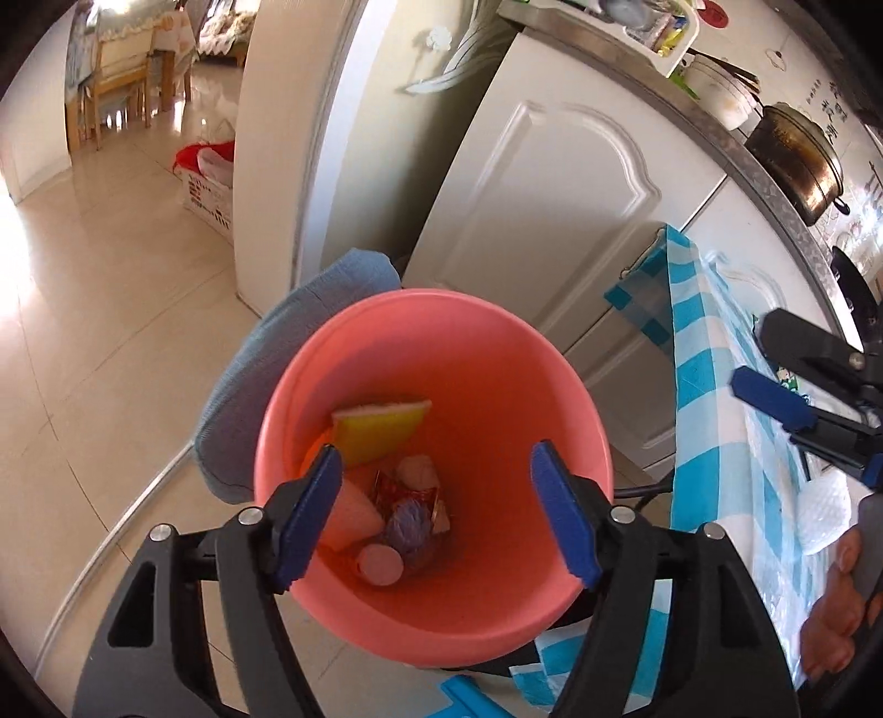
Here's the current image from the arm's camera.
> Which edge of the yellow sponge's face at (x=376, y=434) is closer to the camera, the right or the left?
left
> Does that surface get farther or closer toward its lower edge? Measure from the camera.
farther
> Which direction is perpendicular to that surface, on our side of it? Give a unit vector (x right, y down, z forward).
(0.46, 0.72, -0.53)
